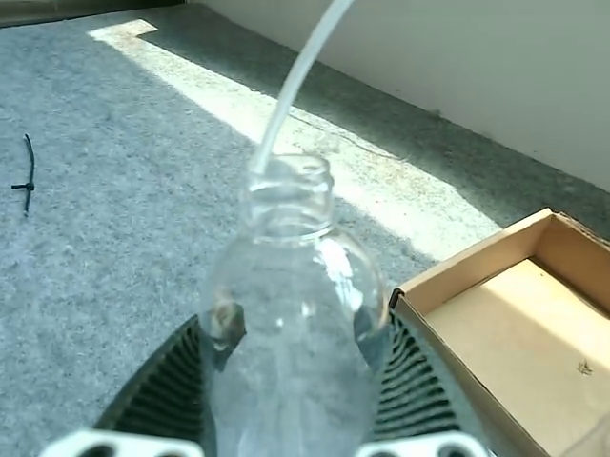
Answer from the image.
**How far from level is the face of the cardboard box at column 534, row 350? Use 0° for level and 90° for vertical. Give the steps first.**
Normal (right, down, forward): (0.09, -0.73, -0.67)
Up: (0.09, -0.74, -0.67)
Result: 1 degree

